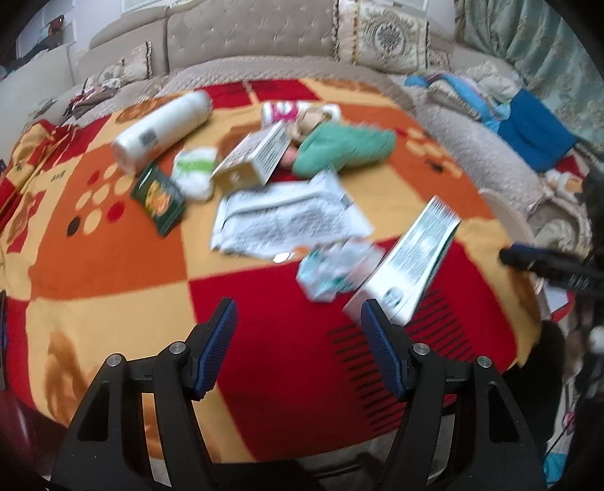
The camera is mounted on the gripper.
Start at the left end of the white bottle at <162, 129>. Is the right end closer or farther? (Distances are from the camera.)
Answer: Farther.
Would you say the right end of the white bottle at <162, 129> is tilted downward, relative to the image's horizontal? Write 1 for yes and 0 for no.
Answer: 0
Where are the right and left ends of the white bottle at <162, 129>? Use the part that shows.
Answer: <211, 99> and <117, 165>
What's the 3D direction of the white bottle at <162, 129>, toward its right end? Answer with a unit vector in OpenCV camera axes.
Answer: [0.39, -0.75, 0.54]
